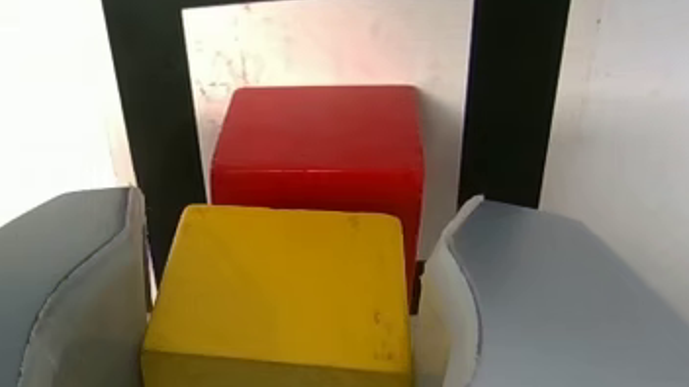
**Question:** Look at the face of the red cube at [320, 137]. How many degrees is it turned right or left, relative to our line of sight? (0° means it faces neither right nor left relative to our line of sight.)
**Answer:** right by 1 degree

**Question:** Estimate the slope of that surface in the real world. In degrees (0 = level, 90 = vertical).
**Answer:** 89 degrees

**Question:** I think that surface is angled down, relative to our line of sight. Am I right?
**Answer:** no

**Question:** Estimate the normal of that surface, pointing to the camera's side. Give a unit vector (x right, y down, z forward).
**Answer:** [0.03, -0.87, -0.50]

